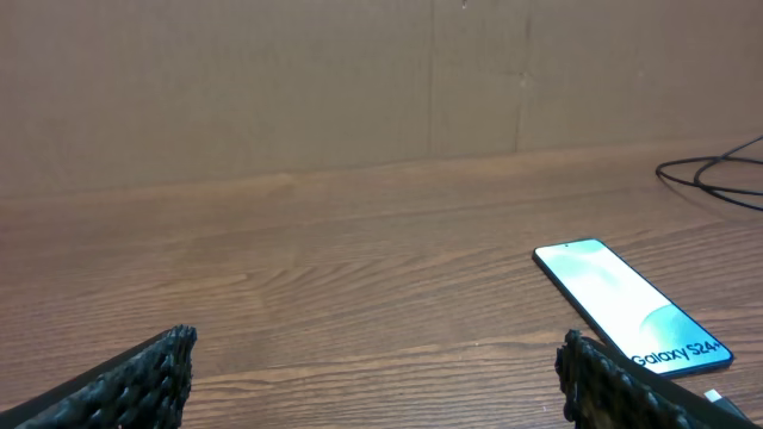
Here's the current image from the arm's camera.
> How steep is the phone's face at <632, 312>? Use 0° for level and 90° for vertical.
1 degree
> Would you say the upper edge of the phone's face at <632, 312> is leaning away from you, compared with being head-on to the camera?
Yep
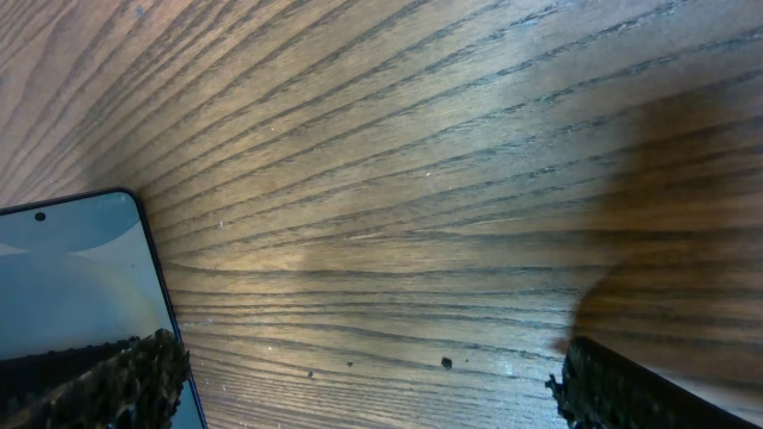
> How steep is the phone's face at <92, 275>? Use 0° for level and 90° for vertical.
67 degrees
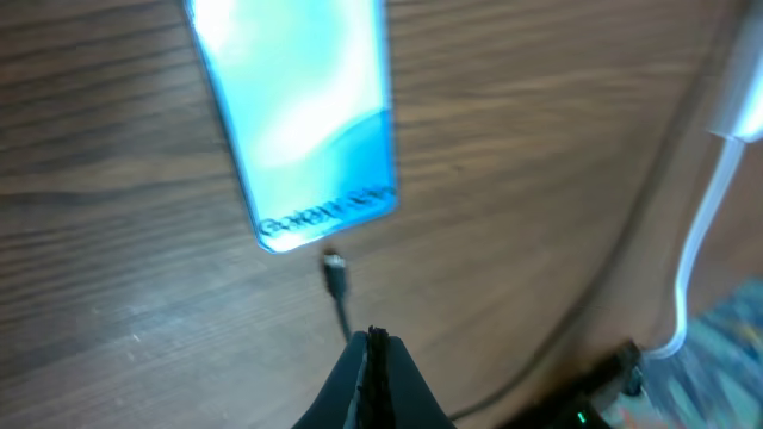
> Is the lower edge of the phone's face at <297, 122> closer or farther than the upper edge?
Farther
